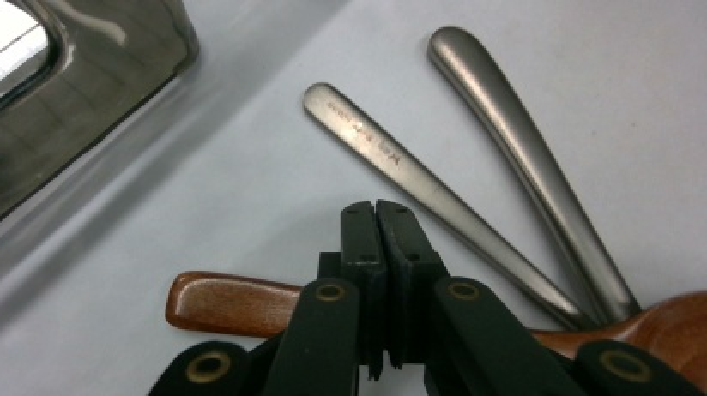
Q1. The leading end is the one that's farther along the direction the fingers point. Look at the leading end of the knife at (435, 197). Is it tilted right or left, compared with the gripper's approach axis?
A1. Left.

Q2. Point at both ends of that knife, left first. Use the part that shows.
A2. (307, 89) and (584, 323)

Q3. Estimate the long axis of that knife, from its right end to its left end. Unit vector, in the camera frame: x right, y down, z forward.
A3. x=-0.74, y=-0.65, z=0.15

